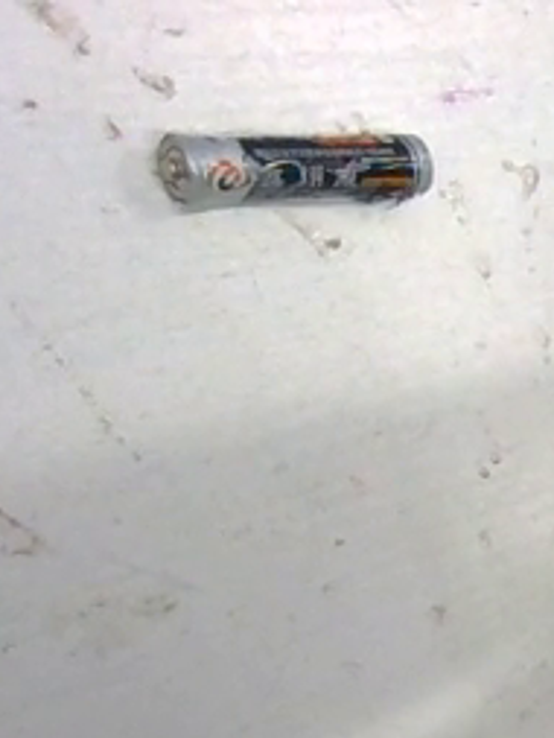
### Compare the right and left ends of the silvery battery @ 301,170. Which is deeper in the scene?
right

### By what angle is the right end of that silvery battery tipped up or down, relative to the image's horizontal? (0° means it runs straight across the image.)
1° up

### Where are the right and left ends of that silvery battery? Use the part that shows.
432,167 and 159,172

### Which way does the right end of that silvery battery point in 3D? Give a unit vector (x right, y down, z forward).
[0.88, -0.19, 0.43]

